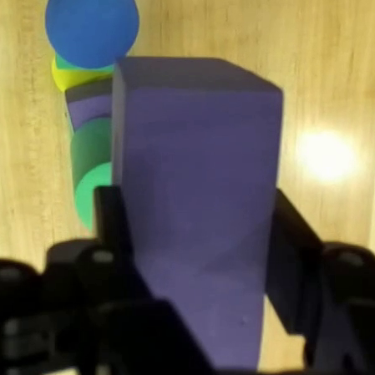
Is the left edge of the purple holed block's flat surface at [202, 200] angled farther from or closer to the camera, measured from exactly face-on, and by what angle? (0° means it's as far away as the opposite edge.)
12° closer
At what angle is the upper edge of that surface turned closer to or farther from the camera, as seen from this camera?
13° closer
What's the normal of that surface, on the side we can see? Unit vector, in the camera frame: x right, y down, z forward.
(0.18, 0.19, -0.96)
